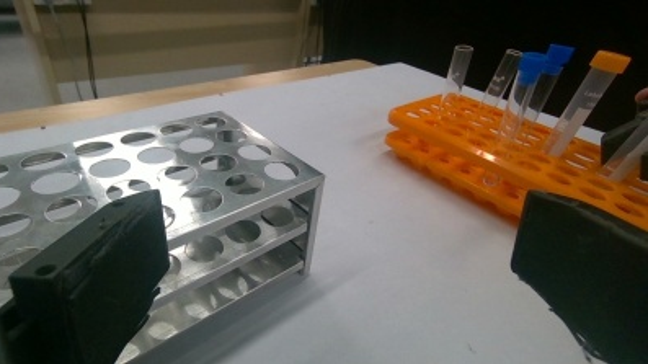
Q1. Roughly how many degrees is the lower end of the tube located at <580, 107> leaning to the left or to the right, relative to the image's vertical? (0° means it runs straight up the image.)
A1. 32° left

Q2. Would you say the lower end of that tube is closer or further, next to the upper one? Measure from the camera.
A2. Further

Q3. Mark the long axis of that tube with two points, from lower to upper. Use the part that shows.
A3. <550, 154> and <614, 53>

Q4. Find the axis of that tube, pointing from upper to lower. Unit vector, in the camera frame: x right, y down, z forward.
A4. x=-0.20, y=0.84, z=0.50

